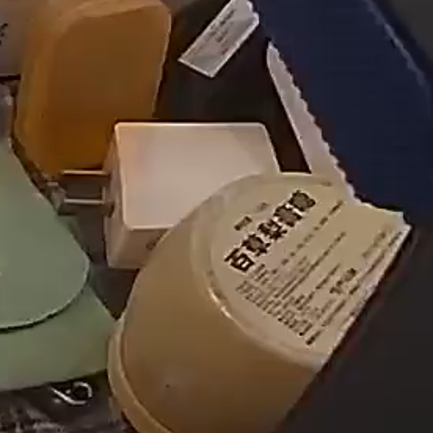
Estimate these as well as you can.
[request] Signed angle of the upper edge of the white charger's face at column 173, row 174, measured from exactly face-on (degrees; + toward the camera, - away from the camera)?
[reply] -44
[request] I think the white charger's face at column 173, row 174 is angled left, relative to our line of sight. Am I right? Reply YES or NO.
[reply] NO
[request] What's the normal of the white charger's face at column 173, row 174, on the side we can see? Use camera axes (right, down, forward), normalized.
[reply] (0.25, -0.65, -0.72)
